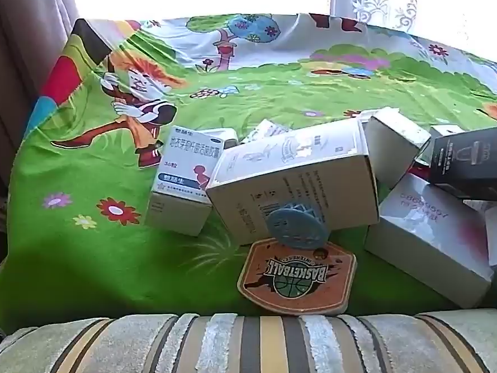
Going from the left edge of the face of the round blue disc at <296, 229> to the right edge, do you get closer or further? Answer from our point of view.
closer

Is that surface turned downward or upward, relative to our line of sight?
down

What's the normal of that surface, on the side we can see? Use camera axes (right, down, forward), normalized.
x=-0.33, y=0.65, z=-0.69

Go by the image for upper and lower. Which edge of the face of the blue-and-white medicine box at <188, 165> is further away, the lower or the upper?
upper

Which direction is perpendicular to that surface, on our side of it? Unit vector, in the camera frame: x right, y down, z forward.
x=0.36, y=-0.61, z=-0.70

